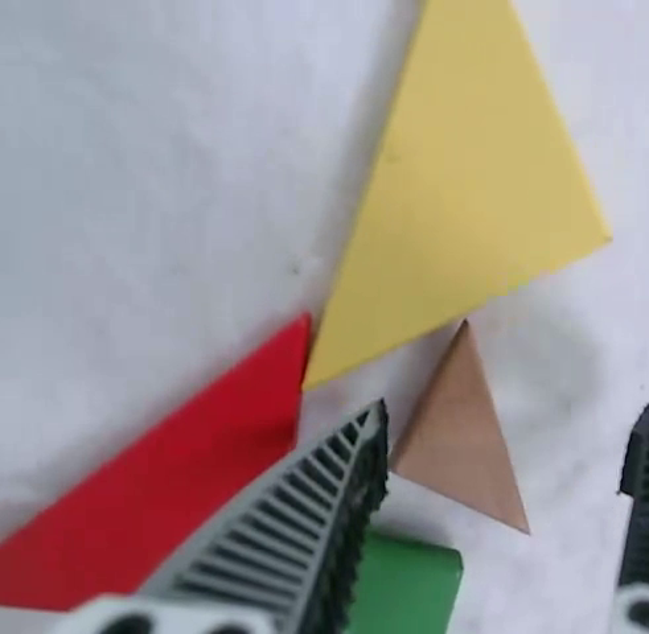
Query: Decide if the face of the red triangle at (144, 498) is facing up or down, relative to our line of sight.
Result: Down.
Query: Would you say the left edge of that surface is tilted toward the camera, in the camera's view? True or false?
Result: False.
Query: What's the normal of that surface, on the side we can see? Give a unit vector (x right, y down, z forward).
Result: (-0.12, 0.13, -0.98)
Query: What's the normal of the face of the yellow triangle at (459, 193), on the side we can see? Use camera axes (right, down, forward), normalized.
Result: (-0.12, 0.13, -0.98)
